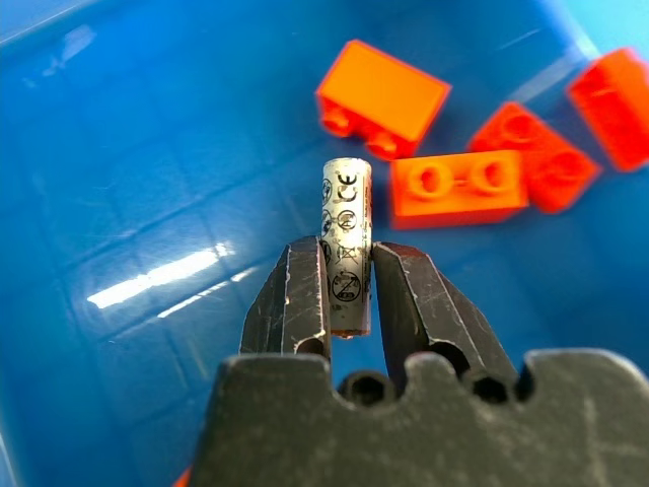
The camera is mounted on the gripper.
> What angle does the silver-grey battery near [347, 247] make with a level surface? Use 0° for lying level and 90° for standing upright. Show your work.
Ends: lower [350, 337]; upper [345, 157]
Axis, upper to lower (right, down, forward): [0.01, 0.97, -0.23]
Up: [-0.07, -0.20, -0.98]
Result: 2 deg
